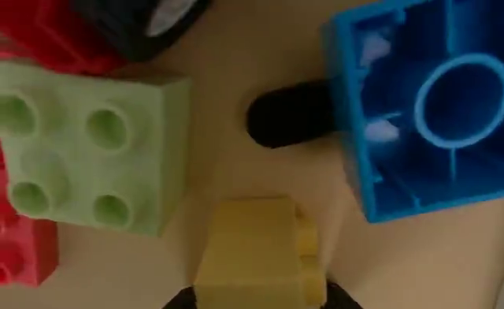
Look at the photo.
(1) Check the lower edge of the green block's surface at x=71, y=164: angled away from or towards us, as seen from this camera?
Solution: away from us
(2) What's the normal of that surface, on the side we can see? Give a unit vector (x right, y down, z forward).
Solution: x=-0.05, y=0.27, z=-0.96
